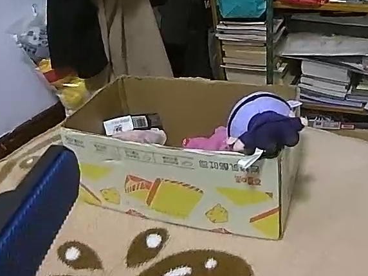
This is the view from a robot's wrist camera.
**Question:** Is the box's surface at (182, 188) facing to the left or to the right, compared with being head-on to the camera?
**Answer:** left

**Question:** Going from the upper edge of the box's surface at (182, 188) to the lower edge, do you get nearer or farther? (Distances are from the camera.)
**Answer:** farther

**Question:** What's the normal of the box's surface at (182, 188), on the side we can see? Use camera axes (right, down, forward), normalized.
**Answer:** (-0.36, 0.58, -0.73)

